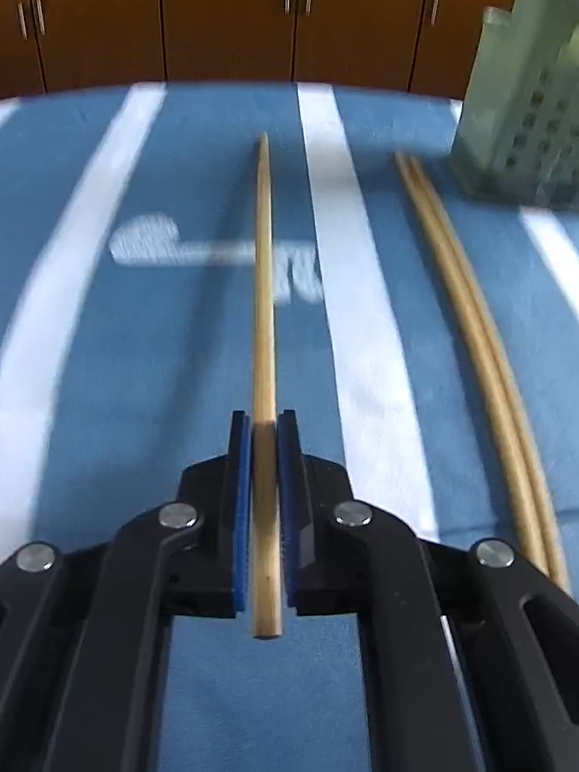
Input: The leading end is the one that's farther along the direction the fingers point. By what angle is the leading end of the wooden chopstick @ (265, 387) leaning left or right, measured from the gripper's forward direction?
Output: 0 degrees
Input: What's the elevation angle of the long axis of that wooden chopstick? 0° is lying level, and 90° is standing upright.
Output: 3 degrees
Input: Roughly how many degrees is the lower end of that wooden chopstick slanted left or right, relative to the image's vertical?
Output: right by 1 degree
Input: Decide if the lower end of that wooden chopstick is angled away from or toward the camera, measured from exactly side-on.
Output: toward
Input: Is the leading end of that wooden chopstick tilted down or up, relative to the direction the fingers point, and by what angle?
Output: up by 32 degrees
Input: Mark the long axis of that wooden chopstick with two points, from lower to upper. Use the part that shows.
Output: (267, 638) and (262, 134)
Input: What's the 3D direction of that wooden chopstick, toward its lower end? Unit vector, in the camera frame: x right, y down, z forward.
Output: (0.04, 0.83, -0.56)
